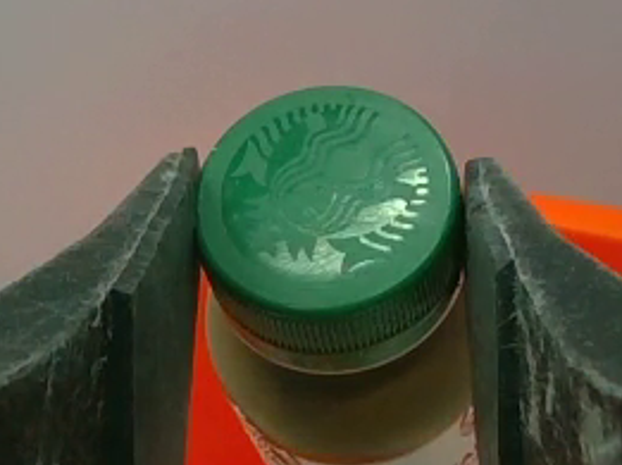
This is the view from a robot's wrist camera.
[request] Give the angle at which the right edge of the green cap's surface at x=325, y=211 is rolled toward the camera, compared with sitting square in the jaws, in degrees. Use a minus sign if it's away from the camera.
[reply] 2
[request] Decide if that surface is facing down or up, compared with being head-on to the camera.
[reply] Up.
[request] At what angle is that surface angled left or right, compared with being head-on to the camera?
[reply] 7 degrees left.
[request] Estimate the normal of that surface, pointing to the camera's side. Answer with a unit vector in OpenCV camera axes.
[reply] x=-0.12, y=-0.50, z=-0.86
